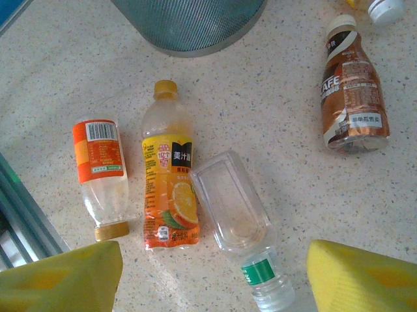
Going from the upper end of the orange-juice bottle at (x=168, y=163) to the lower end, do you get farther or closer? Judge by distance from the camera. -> closer
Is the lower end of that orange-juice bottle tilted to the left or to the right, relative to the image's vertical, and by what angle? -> to the right by 3 degrees
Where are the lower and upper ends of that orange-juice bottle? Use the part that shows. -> (x=173, y=247) and (x=165, y=80)
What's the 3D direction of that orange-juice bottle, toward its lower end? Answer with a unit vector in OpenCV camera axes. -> (0.09, 0.95, -0.31)
